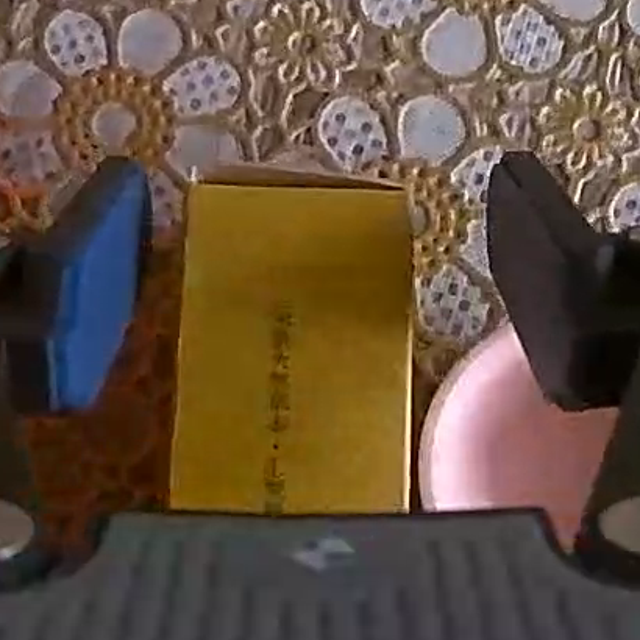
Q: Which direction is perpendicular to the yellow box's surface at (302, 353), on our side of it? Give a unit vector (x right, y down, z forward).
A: [-0.05, -0.14, -0.99]
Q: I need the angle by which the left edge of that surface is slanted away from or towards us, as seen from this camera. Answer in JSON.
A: {"direction": "away", "degrees": 4}
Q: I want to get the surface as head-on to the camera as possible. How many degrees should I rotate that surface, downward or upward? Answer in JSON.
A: {"turn": "down", "degrees": 6}
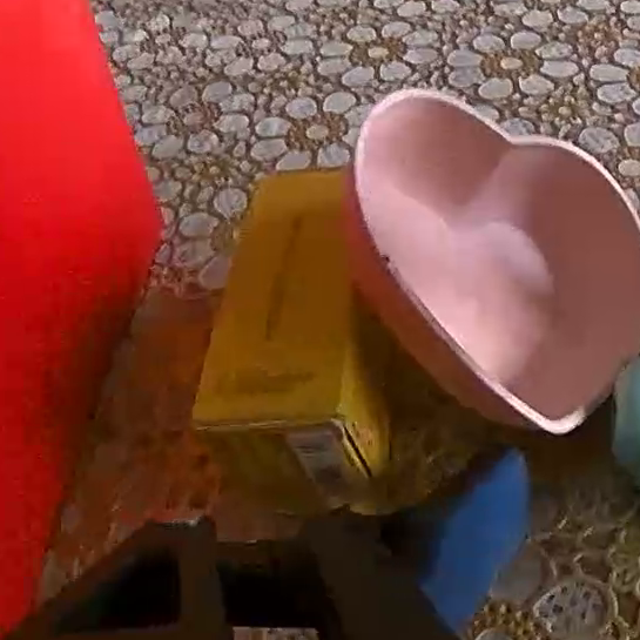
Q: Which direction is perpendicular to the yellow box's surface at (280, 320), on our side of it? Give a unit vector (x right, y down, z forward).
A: [-0.27, -0.67, -0.70]
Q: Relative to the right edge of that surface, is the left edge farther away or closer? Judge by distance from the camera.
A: Farther away
